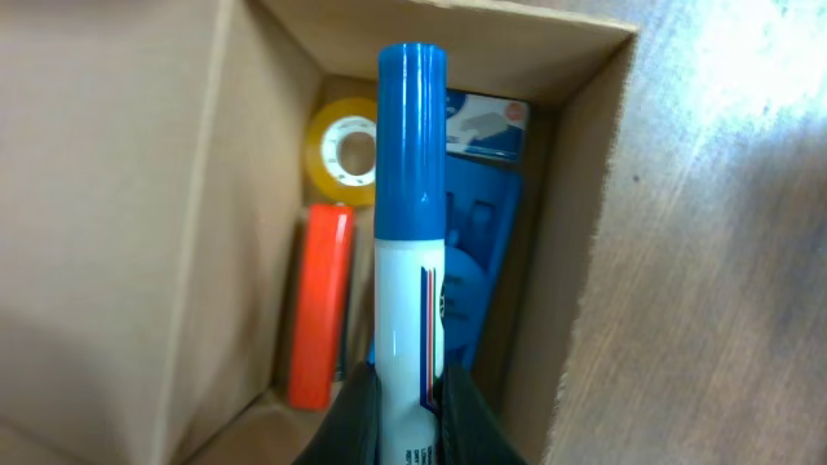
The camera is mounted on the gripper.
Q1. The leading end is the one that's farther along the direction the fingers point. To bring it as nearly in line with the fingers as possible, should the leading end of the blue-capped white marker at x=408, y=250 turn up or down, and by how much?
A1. turn it down by 64 degrees

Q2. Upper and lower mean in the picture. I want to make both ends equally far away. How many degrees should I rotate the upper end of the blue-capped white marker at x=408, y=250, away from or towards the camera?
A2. turn it away from the camera by 3 degrees

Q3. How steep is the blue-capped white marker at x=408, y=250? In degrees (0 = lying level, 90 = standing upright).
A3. 3 degrees

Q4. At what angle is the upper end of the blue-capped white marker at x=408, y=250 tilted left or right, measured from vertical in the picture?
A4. 0 degrees

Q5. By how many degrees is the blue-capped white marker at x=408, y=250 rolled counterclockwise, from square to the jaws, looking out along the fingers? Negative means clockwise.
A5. 1

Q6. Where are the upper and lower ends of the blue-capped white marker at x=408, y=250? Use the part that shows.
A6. x=409, y=43 and x=408, y=464

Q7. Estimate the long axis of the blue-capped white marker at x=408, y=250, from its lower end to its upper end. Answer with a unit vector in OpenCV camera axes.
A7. (0.00, -1.00, 0.00)

